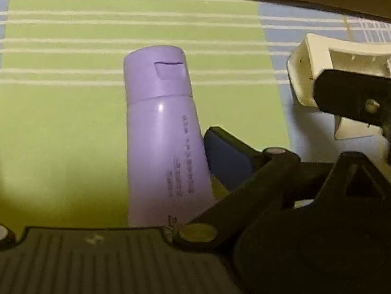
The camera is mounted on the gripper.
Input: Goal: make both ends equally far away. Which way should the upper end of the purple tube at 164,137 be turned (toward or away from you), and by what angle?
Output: turn it toward me by 16 degrees
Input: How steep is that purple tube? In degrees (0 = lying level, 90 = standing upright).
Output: 5 degrees
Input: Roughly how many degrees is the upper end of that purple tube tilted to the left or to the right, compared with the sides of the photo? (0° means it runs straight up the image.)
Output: to the left by 7 degrees
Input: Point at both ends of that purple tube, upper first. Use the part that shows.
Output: 150,46 and 174,228
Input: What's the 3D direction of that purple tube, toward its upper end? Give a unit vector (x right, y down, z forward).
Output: [-0.16, -0.96, 0.23]
